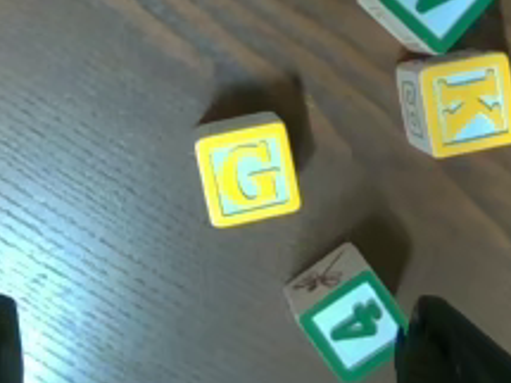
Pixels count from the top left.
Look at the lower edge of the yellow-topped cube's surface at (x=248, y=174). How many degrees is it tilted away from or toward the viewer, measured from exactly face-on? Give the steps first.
Normal (right, down, forward): [0.08, 0.21, -0.97]
Result: Away by 11 degrees.
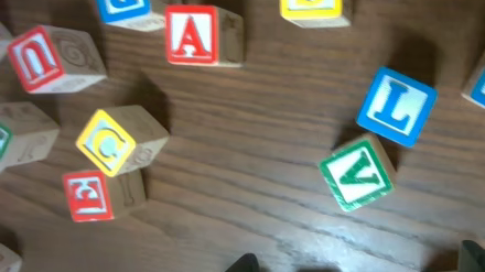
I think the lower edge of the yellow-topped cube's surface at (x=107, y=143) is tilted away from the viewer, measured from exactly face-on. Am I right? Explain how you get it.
Normal (right, down, forward): [-0.45, 0.14, -0.88]
Result: Yes.
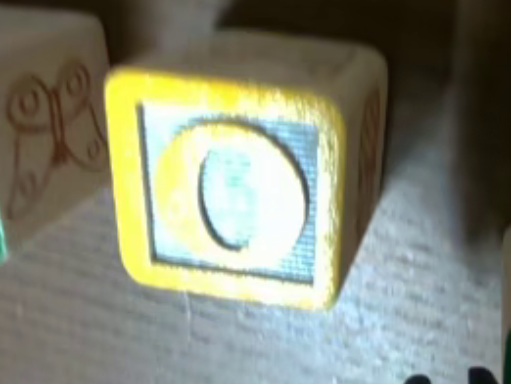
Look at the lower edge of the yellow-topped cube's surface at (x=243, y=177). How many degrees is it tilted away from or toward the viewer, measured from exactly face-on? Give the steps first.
Normal (right, down, forward): [-0.33, 0.35, -0.88]
Result: Away by 20 degrees.
